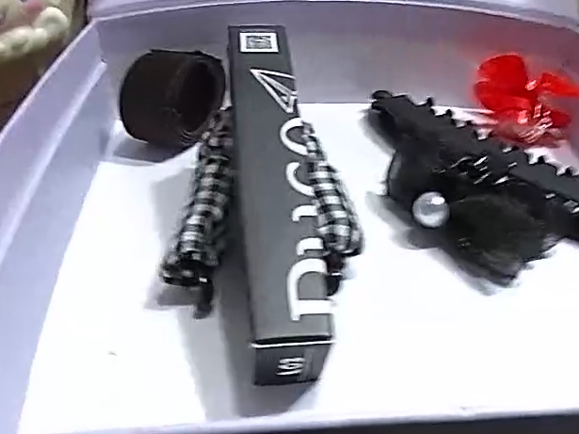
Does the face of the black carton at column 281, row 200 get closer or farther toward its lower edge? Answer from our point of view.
Closer.
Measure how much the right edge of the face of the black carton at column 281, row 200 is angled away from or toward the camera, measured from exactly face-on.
5° away.
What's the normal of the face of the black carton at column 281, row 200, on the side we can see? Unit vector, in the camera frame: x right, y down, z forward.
x=0.08, y=-0.59, z=-0.80
